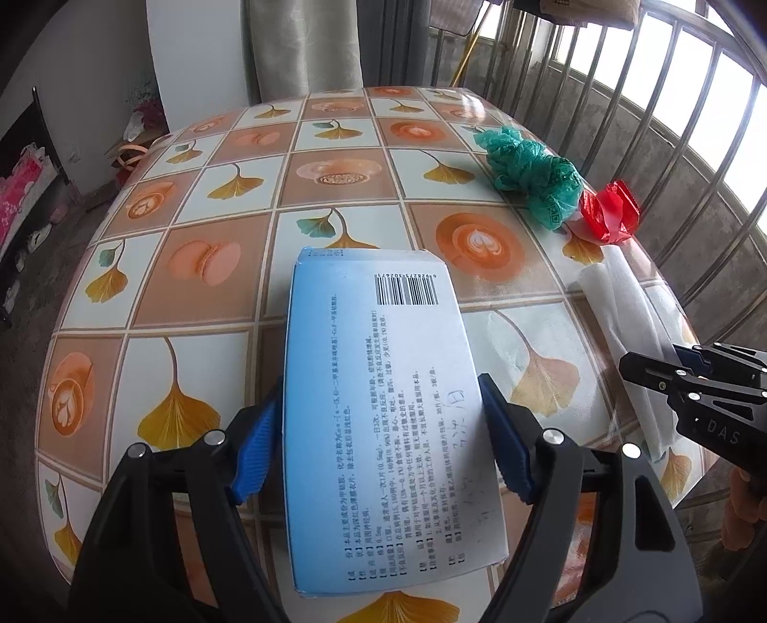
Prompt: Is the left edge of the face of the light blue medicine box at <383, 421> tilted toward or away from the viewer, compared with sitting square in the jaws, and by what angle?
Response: toward by 6 degrees

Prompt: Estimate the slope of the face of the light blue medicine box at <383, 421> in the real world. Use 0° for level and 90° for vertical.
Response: 3 degrees

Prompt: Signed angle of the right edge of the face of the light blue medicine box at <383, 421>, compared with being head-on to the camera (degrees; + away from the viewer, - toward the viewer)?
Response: 7

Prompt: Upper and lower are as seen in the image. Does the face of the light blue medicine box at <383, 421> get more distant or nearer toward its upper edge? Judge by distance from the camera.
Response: more distant

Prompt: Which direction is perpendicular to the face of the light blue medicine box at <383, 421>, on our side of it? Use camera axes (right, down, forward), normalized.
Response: x=0.11, y=-0.57, z=-0.81

